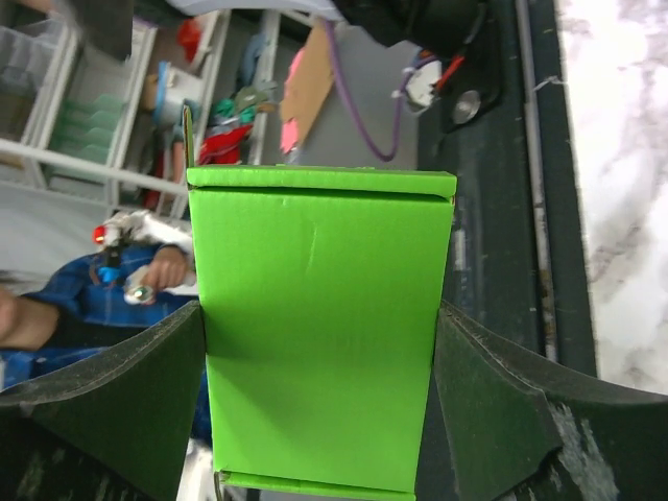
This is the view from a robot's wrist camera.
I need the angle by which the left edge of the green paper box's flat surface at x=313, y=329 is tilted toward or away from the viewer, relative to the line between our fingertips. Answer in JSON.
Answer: {"direction": "away", "degrees": 4}
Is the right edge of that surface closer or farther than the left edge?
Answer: Closer.
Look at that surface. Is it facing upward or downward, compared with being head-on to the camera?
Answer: Down.
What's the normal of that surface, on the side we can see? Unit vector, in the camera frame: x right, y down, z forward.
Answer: (-0.08, 0.35, -0.94)
